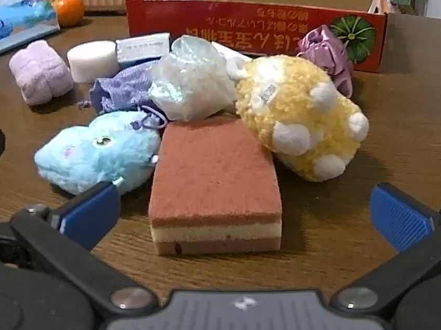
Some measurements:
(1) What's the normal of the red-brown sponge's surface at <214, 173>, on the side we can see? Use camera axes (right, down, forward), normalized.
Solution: [-0.06, -0.80, -0.60]
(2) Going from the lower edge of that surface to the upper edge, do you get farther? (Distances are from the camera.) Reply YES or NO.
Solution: YES
